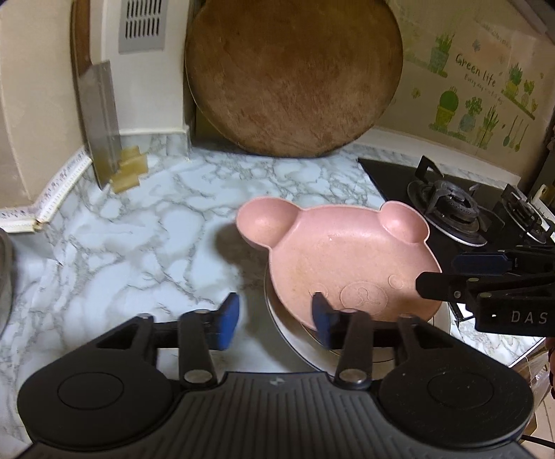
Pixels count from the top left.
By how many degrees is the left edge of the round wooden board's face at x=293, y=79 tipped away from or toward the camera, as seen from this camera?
15° toward
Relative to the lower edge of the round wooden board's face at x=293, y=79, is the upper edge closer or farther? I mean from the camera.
closer
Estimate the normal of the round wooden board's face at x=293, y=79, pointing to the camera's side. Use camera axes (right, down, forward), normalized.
[0.19, 0.71, -0.68]
